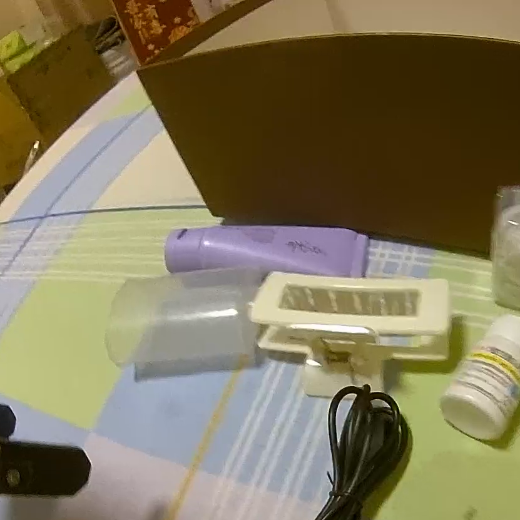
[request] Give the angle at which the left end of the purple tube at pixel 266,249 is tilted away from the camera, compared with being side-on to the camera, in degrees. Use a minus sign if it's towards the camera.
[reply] 11
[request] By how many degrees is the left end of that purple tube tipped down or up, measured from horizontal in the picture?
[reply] Up by 1°.
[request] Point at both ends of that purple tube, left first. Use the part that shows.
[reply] 164,249 and 367,254
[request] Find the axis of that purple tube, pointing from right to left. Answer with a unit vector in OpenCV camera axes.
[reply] (-0.98, -0.03, 0.20)
